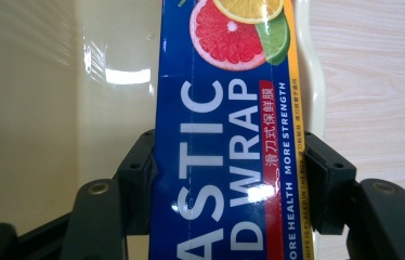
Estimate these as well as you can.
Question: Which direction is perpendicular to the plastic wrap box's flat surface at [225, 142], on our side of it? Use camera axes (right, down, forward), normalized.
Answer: (0.04, -0.21, -0.98)

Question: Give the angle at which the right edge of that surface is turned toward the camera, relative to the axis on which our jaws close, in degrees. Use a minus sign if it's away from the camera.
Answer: -2

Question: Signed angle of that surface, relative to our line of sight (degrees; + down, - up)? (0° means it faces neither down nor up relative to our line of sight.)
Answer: -9

